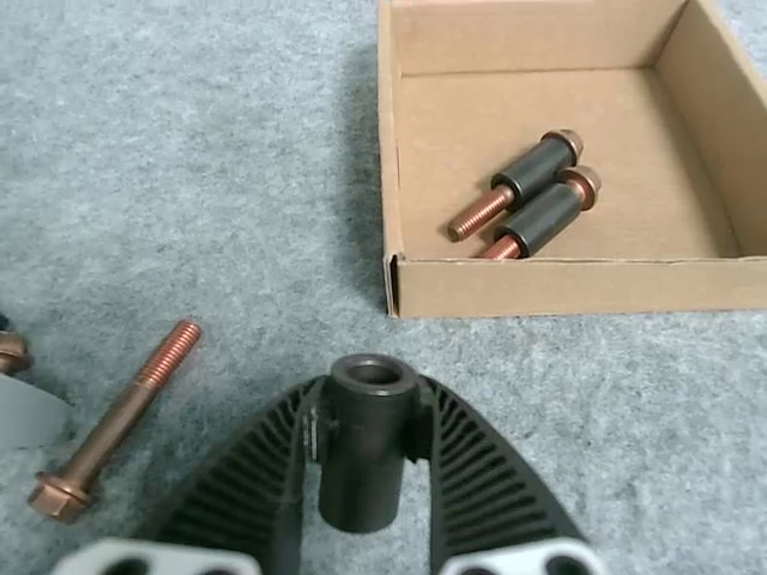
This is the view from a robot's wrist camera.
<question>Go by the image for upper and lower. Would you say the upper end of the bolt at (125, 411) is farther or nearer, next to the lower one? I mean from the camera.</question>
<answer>farther</answer>
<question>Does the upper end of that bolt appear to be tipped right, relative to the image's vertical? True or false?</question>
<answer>true</answer>
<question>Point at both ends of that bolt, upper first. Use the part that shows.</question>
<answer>(192, 322) and (49, 516)</answer>
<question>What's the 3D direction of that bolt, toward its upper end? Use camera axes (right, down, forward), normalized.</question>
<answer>[0.36, -0.73, 0.58]</answer>
